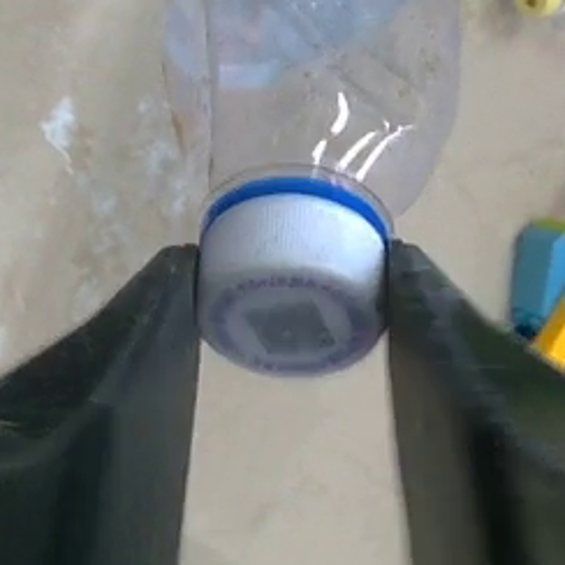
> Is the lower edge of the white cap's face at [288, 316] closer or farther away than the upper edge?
farther away
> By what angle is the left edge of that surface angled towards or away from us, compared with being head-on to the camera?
9° away
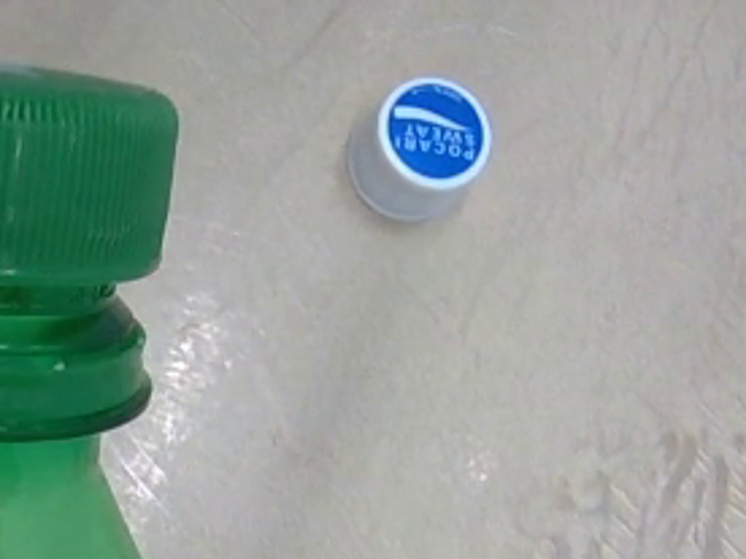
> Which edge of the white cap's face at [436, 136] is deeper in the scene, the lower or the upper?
upper
